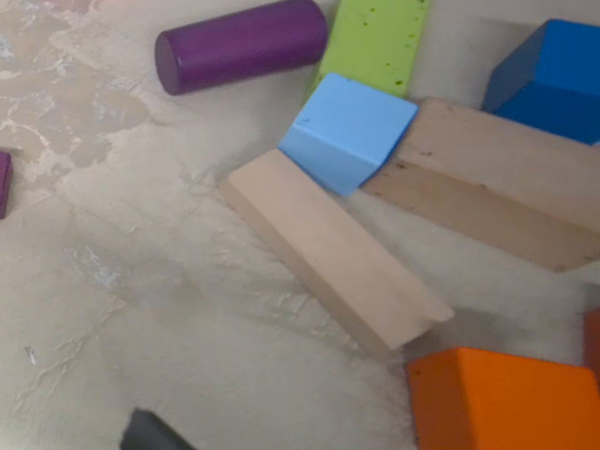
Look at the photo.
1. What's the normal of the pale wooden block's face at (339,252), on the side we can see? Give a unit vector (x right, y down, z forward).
(0.29, -0.36, -0.89)
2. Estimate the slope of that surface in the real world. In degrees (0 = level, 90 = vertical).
2°.
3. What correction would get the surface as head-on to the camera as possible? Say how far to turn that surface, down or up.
Turn it down by 20°.
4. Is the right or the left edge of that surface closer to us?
Left.
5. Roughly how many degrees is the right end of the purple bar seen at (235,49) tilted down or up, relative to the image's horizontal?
Up by 14°.
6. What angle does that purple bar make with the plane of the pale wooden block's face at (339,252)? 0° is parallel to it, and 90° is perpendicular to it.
3°.
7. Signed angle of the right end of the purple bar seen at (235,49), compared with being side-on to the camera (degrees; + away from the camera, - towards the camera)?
25
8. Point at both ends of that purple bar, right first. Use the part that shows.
(327,26) and (156,68)
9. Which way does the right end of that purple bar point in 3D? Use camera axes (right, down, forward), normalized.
(0.87, -0.22, 0.44)
